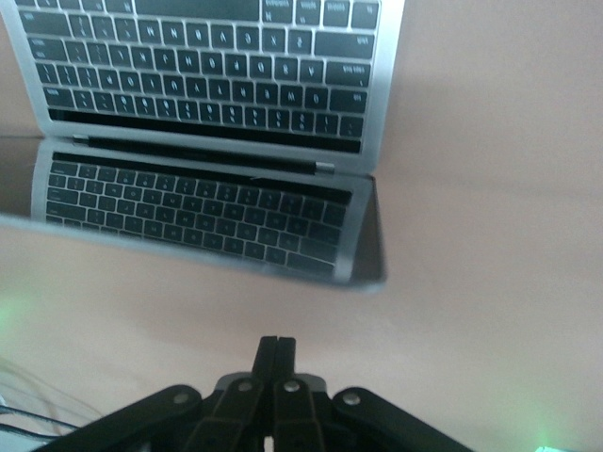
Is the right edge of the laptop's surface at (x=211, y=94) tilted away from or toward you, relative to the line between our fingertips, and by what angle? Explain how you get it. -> Normal (right, down, forward): (-0.21, 0.50, -0.84)
Line between the fingertips: (1.00, -0.01, 0.00)
Result: toward me by 12°
